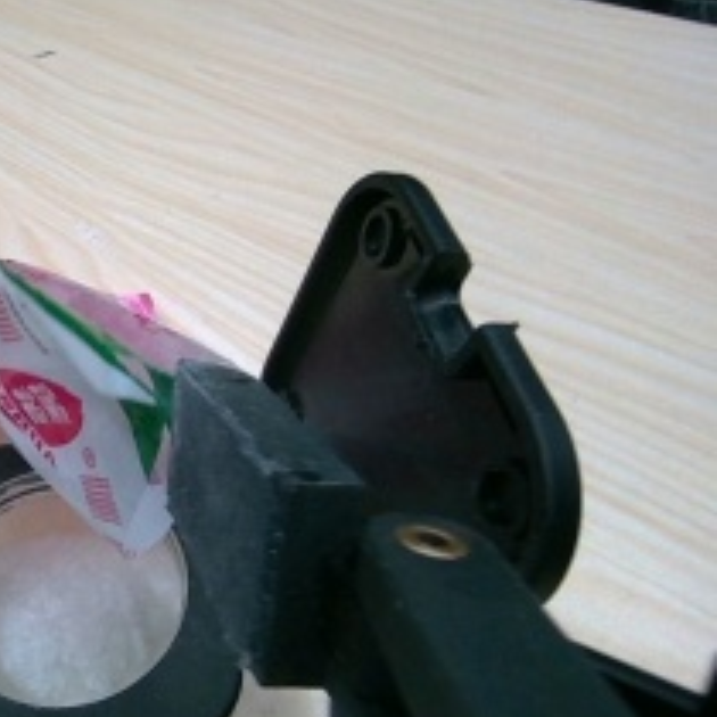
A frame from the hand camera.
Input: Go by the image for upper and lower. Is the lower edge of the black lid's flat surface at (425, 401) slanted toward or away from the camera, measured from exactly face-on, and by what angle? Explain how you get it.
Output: Normal (right, down, forward): x=-0.91, y=0.00, z=-0.41
Result: Away by 1°.
